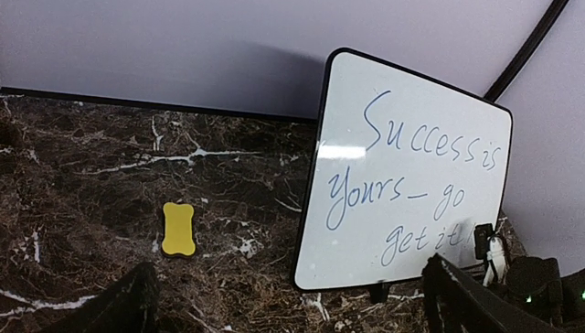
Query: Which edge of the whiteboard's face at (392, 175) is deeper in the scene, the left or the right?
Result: The right edge.
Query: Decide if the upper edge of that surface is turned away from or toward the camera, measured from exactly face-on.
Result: Toward the camera.
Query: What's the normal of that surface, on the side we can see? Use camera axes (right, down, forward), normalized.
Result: (0.38, 0.16, -0.91)
